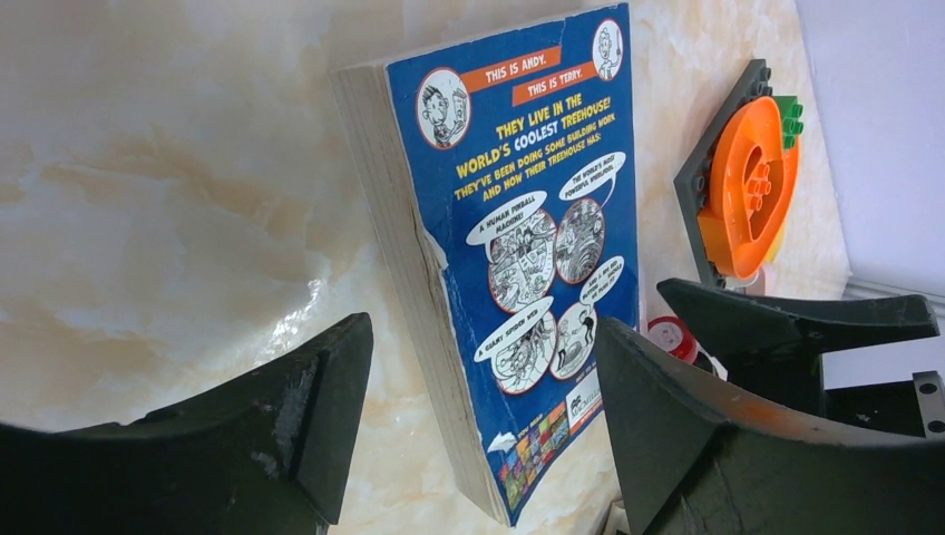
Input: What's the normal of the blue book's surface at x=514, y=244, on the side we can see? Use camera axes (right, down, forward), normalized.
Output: (0.69, 0.22, -0.69)
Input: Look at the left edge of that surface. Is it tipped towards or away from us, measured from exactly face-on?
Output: towards
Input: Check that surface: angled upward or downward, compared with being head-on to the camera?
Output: down
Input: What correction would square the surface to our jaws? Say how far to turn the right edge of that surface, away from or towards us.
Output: turn it 44 degrees towards us
